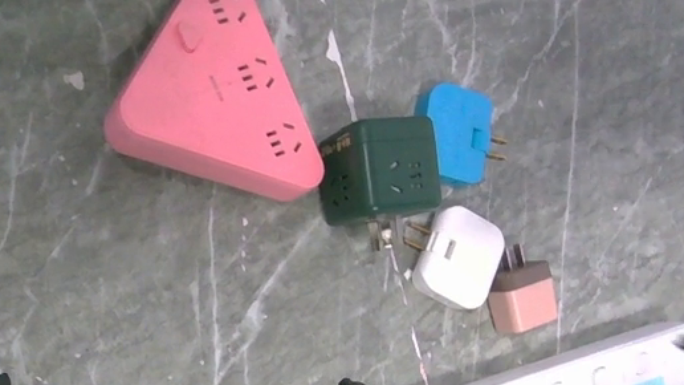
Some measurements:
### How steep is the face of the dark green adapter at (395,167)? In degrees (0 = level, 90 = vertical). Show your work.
Normal (right, down, forward): [0.46, -0.22, -0.86]
Up: [0.49, -0.19, -0.85]
Result: 2 degrees.

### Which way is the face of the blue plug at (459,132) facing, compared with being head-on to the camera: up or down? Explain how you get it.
Normal (right, down, forward): [0.51, -0.18, -0.84]
Result: Up.

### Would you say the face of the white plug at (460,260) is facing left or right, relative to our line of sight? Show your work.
Normal (right, down, forward): [0.46, -0.20, -0.87]
Result: Right.

